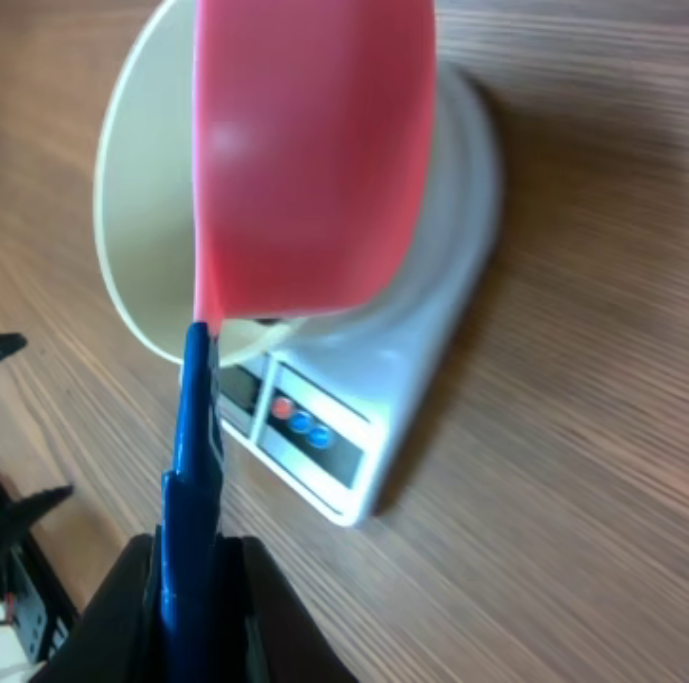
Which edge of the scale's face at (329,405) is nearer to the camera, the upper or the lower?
upper
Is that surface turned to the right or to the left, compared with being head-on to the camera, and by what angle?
left by 41 degrees
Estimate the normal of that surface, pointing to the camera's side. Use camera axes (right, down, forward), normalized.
[-0.63, 0.07, -0.77]
